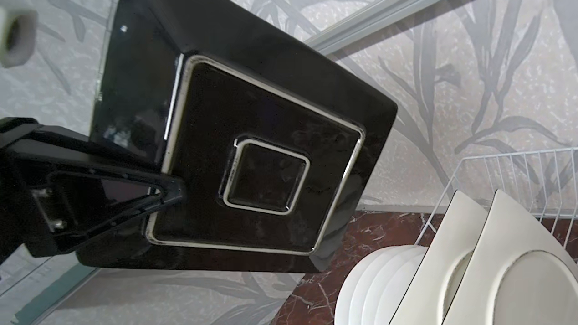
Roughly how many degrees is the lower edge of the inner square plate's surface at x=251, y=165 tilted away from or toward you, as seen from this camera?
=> 25° away from me
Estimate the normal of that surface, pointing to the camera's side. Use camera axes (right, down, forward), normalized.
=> x=0.16, y=0.41, z=-0.90
